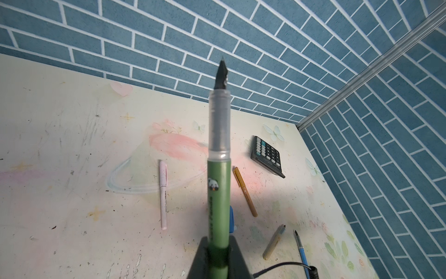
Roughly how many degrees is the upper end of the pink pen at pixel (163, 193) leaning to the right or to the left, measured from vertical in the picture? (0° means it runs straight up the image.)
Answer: 1 degree left
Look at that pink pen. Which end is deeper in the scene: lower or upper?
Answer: Upper
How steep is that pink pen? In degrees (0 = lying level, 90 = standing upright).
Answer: 2 degrees
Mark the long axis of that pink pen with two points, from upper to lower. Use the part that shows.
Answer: (163, 160) and (163, 229)
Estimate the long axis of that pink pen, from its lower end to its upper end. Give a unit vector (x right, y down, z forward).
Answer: x=-0.19, y=-0.83, z=0.52
